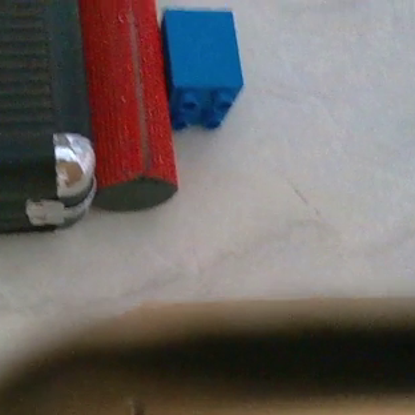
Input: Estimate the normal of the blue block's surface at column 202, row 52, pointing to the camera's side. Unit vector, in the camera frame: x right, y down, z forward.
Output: (0.29, -0.36, -0.89)
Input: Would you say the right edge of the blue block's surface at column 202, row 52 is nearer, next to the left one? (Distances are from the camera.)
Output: no
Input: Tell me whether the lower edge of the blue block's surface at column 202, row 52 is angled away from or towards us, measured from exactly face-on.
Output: towards
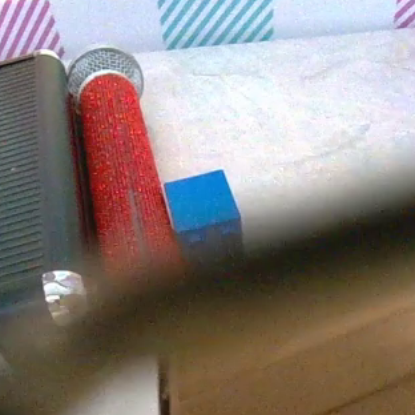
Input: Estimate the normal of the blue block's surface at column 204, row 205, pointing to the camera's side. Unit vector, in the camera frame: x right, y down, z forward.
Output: (-0.11, -0.73, -0.67)
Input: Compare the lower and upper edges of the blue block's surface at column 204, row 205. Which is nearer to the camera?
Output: lower
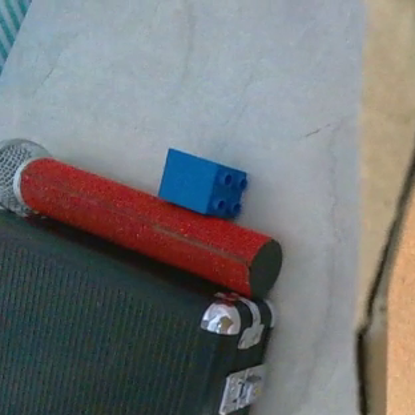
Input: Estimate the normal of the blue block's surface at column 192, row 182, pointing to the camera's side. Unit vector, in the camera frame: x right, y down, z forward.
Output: (-0.58, -0.09, -0.81)
